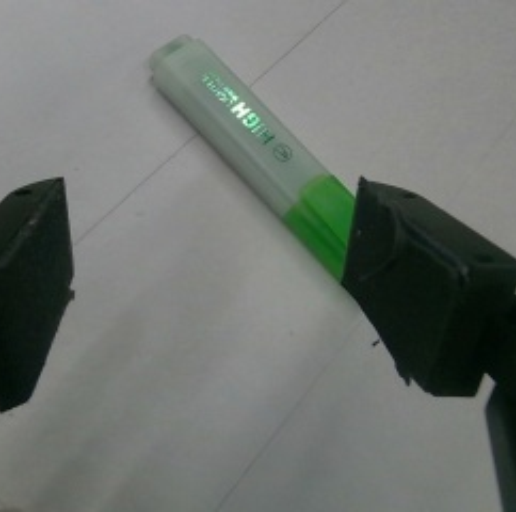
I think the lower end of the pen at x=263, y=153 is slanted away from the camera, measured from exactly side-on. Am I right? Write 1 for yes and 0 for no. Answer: 0
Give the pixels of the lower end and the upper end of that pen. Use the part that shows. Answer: x=363, y=261 and x=161, y=44
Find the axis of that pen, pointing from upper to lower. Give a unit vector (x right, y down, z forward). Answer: (0.64, 0.76, -0.14)
